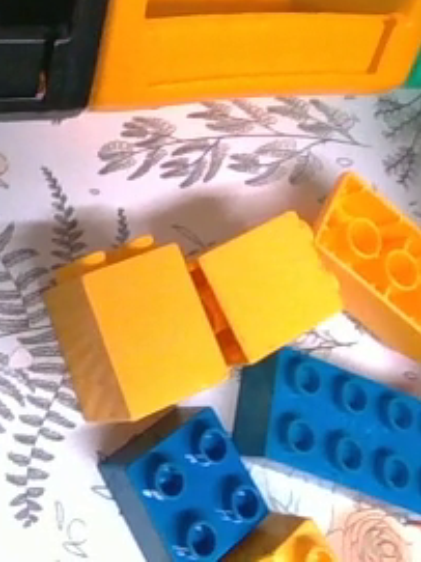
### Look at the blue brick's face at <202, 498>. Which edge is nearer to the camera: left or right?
The left edge.

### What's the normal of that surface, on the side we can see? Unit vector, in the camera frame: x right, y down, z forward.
(0.49, -0.20, -0.85)

